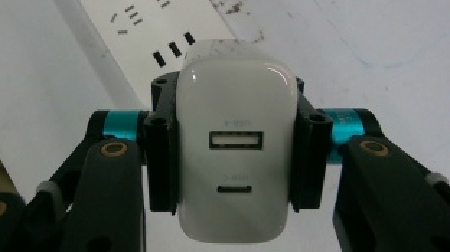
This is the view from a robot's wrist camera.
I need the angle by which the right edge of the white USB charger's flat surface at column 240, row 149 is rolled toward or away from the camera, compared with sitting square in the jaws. toward by 1°
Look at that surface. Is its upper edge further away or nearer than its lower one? nearer
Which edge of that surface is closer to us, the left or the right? left
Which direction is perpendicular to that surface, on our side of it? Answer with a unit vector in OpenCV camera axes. (0.08, 0.37, -0.92)
